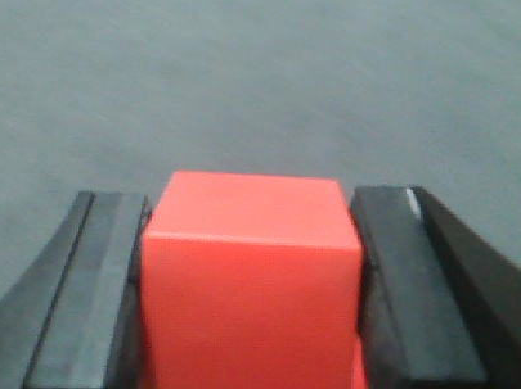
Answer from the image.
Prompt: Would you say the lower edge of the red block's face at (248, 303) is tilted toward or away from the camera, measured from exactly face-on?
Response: Away from the camera.

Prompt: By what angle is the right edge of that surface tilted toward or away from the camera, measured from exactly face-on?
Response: 0 deg.

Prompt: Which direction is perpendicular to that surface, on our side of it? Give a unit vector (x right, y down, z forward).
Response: (0.02, 0.36, -0.93)

